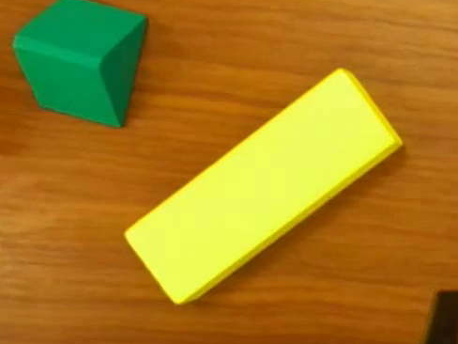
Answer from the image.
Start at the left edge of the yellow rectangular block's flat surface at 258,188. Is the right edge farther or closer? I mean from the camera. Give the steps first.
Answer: Normal (right, down, forward): x=-0.42, y=-0.01, z=-0.91
Result: closer
